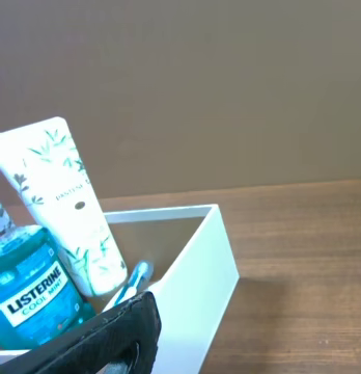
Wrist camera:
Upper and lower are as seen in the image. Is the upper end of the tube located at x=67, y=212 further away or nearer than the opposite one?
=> Nearer.
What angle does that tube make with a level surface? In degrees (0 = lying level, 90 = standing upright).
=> 84 degrees.
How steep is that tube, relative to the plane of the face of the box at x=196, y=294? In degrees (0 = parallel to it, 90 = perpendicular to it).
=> 6 degrees.
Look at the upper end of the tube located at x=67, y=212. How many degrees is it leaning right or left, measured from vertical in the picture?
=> Left by 28 degrees.
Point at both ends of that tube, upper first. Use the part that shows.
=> x=21, y=123 and x=109, y=291
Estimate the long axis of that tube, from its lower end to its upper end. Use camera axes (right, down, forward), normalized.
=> [-0.31, -0.92, -0.25]
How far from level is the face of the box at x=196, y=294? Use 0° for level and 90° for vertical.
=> 89 degrees.
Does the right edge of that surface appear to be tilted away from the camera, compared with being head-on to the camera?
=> Yes.
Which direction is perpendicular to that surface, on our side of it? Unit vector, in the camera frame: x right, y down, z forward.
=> [0.87, -0.06, -0.48]
